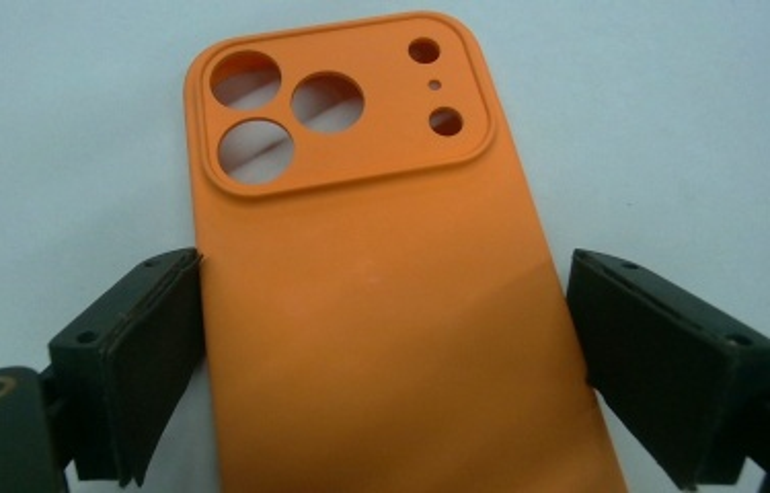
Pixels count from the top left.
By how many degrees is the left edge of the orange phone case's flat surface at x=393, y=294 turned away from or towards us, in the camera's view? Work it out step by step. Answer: Normal (right, down, forward): [0.10, -0.28, -0.96]
Result: Towards by 7 degrees.
